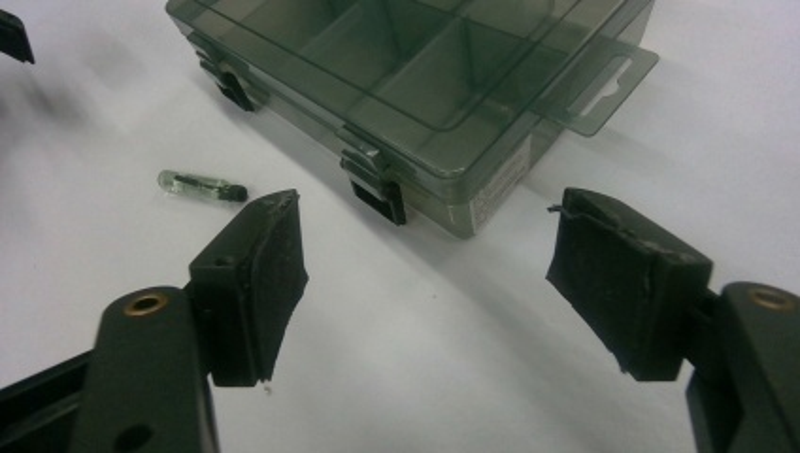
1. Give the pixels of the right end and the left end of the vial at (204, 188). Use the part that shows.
(248, 195) and (157, 180)
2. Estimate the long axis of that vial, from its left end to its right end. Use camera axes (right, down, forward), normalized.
(0.92, 0.16, -0.36)
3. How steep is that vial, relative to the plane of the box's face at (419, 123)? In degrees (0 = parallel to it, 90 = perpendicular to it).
2°
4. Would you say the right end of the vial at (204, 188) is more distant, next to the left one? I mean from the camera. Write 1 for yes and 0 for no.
0
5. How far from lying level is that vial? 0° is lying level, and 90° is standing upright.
1°
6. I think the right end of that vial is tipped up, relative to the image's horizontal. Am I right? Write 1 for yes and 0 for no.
0
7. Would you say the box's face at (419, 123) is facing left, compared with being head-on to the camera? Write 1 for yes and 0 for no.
1
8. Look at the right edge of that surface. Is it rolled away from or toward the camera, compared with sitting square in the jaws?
Toward
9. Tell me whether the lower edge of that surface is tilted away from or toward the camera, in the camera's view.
Toward
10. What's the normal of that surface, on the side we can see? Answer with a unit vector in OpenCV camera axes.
(-0.20, -0.53, -0.83)
